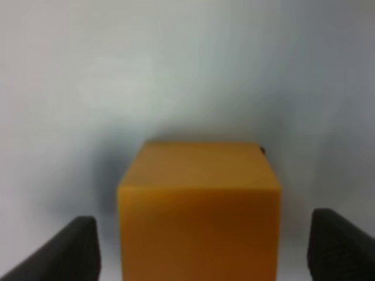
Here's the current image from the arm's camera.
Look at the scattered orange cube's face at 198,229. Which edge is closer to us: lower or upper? upper
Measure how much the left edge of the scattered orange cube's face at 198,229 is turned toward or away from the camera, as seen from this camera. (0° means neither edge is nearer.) toward by 4 degrees
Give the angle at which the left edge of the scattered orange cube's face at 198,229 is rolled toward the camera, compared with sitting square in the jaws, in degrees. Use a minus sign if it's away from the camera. 1
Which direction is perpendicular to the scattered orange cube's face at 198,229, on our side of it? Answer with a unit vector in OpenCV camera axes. [0.04, 0.24, -0.97]
